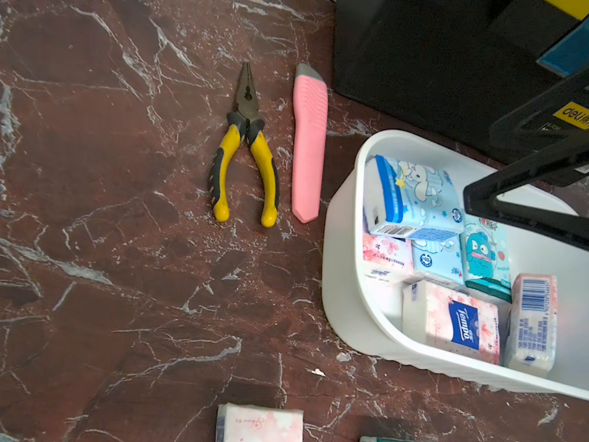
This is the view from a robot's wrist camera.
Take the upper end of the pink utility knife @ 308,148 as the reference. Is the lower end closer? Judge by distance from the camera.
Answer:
Yep.
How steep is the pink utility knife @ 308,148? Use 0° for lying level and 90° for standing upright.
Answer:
3°.
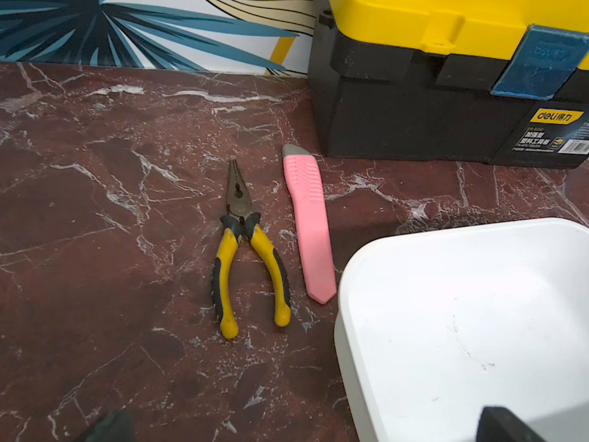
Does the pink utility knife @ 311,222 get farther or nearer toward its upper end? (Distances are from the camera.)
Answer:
Farther.
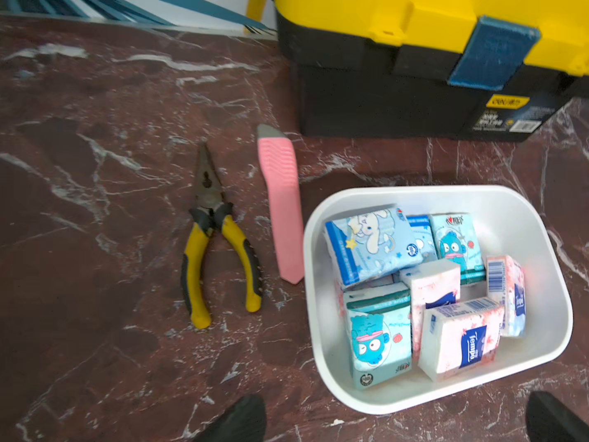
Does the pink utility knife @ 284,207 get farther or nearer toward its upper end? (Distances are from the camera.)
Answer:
Farther.
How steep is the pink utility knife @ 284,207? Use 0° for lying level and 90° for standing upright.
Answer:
4°.
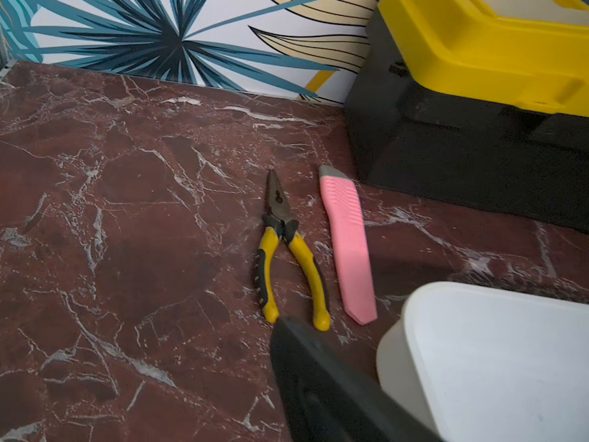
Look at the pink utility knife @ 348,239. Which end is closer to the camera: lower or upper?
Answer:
Lower.
